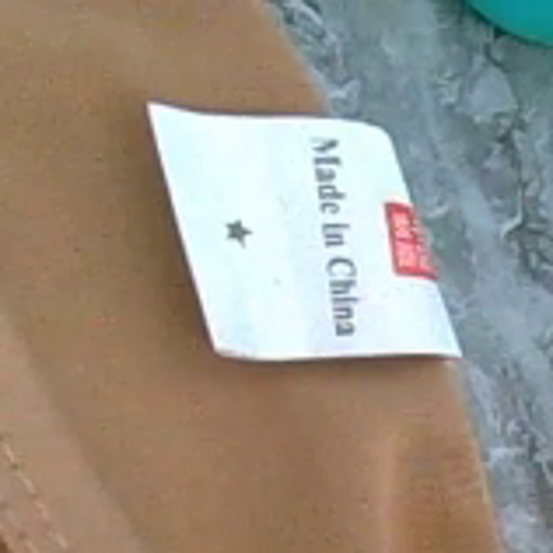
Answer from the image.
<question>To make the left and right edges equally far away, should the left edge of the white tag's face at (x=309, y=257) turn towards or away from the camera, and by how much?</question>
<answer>turn it away from the camera by 24 degrees</answer>
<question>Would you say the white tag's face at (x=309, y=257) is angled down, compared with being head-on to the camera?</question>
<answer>no</answer>
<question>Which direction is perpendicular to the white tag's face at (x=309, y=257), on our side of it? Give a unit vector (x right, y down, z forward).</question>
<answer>[0.37, -0.35, -0.86]</answer>
